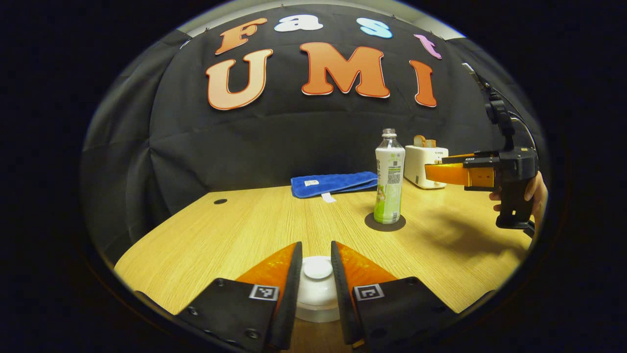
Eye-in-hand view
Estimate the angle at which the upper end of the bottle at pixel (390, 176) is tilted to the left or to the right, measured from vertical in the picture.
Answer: 3 degrees right
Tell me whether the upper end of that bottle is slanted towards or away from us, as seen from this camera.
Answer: towards
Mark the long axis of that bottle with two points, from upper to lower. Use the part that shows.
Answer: (389, 128) and (385, 224)
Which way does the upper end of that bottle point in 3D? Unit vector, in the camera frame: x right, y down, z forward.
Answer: x=-0.12, y=-0.95, z=-0.30
